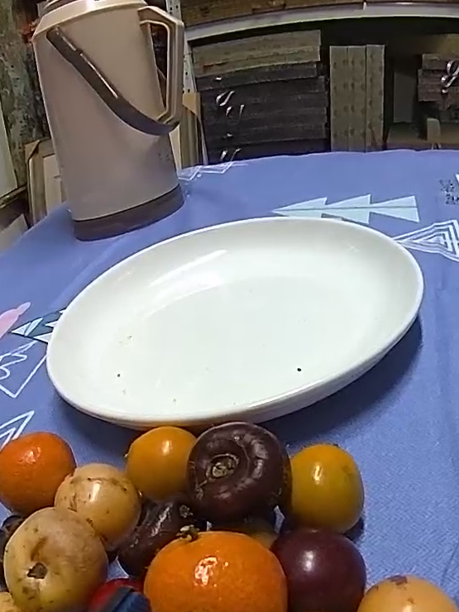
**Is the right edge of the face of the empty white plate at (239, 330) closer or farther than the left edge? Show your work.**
Normal (right, down, forward): [-0.21, -0.85, -0.48]
Result: closer

